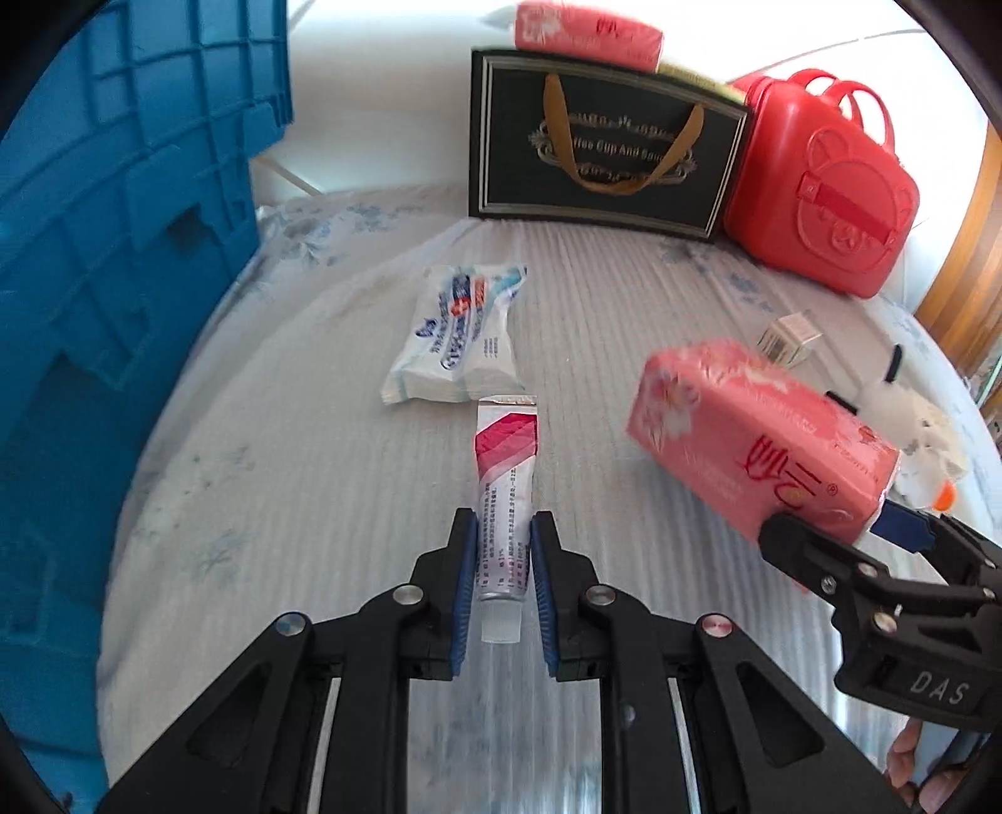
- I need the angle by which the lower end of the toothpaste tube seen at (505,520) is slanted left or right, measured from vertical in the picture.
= 3 deg left
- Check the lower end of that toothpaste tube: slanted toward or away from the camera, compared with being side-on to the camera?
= Toward the camera
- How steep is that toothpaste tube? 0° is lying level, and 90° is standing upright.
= 11 deg
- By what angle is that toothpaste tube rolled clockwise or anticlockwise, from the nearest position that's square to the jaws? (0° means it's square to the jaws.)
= 4 deg clockwise
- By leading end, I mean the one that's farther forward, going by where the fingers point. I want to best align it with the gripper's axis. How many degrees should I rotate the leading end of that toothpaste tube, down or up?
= Turn it 50 deg down
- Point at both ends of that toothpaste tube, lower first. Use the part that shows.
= (497,644) and (512,395)
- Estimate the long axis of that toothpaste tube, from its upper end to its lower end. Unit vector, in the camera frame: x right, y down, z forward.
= (-0.06, 0.89, -0.45)
